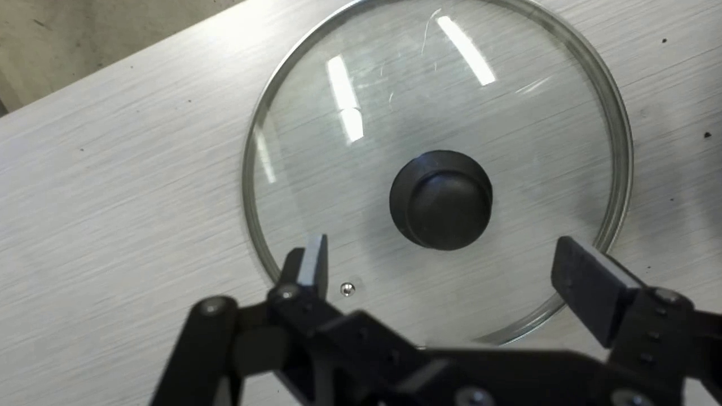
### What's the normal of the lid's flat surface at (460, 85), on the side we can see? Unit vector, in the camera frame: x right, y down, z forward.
(0.00, 0.26, -0.97)

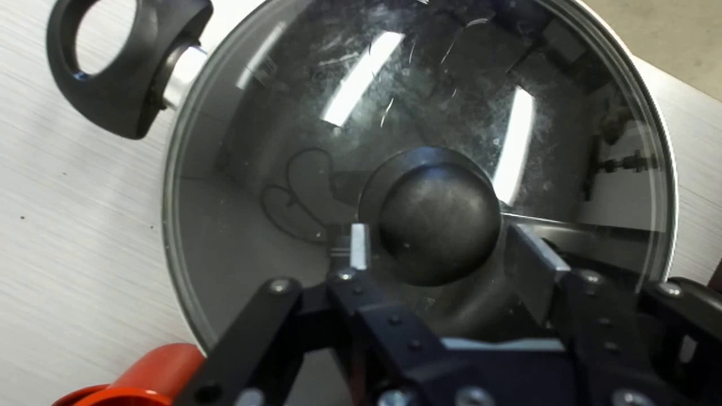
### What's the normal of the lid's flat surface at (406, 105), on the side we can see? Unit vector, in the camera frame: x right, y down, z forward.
(0.03, 0.13, -0.99)

